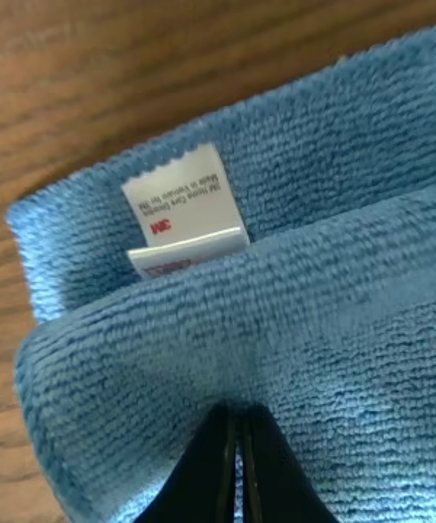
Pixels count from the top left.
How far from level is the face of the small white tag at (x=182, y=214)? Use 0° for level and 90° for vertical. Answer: 3°
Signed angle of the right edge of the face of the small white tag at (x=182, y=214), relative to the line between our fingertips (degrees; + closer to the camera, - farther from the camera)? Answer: 8
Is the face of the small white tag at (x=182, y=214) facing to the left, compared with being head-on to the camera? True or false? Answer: true
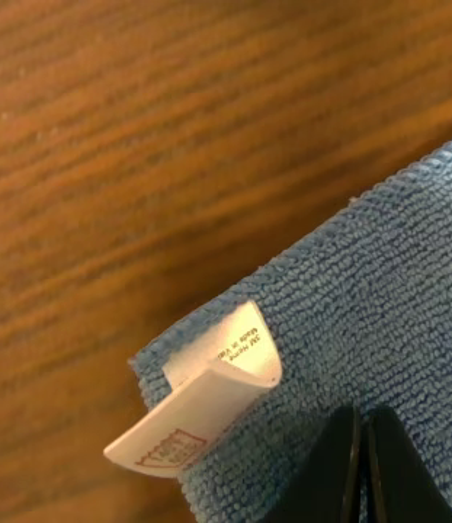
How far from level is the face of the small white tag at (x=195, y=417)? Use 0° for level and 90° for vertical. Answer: 47°
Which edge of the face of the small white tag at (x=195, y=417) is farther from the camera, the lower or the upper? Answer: the lower edge
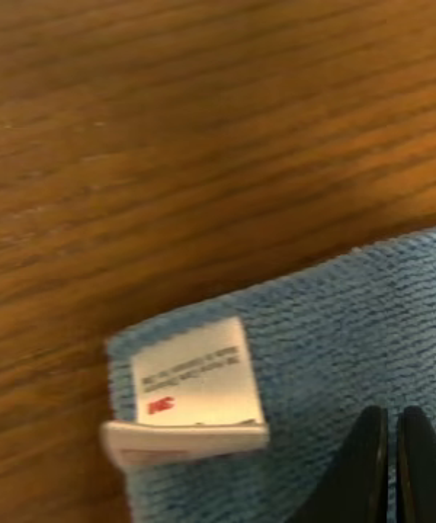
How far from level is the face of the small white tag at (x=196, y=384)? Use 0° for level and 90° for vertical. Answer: 12°
